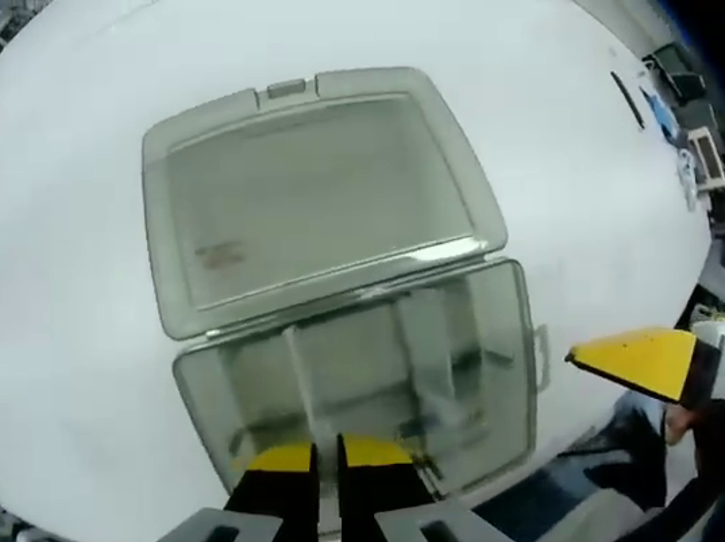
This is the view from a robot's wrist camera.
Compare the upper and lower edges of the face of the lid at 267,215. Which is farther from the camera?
the upper edge

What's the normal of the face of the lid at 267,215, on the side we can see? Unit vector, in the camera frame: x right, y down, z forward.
(0.28, -0.23, -0.93)

